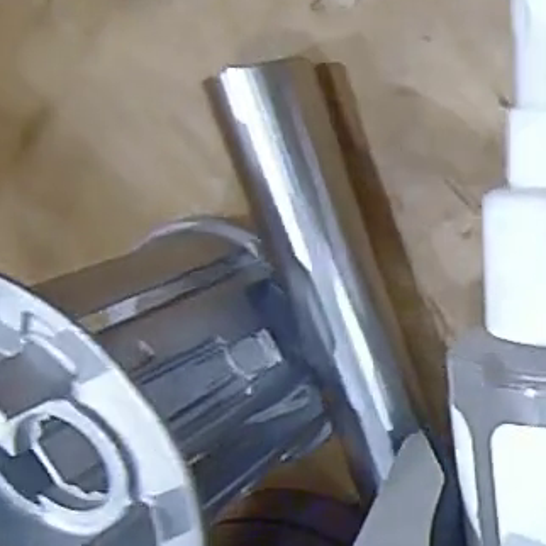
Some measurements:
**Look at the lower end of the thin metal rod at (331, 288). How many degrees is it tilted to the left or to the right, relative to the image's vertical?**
18° to the right

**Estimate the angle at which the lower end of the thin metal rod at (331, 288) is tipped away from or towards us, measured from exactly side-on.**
7° away from us

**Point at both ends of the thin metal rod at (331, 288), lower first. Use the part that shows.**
(398, 490) and (257, 63)

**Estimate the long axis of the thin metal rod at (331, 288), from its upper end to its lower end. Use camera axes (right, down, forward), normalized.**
(0.28, 0.96, 0.09)

